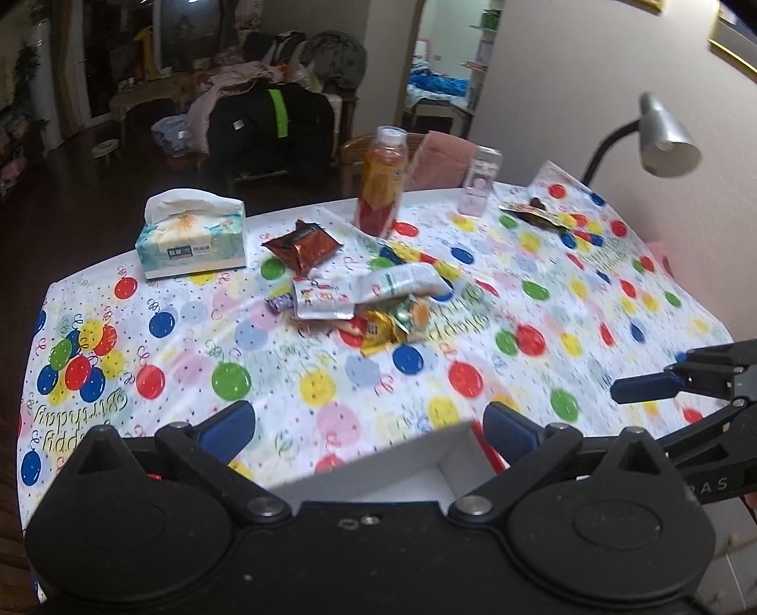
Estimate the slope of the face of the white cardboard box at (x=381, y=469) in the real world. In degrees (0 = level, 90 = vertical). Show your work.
Normal (right, down, forward): (0.42, 0.65, -0.63)
Up: (0.14, -0.68, -0.72)
Result: 86 degrees.
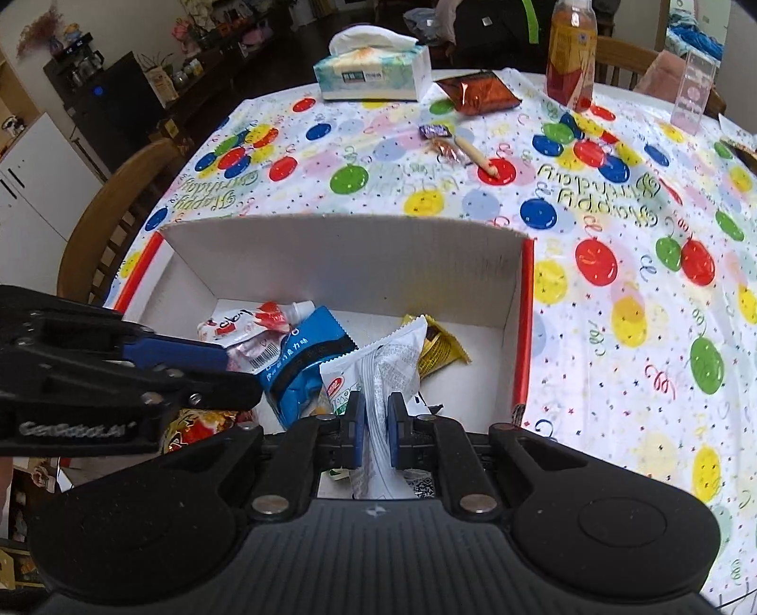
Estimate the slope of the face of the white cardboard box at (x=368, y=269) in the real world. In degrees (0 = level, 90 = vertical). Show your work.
Normal (right, down, forward): (-0.22, 0.82, -0.52)
Up: (-0.18, -0.49, -0.85)
Result: 85 degrees.
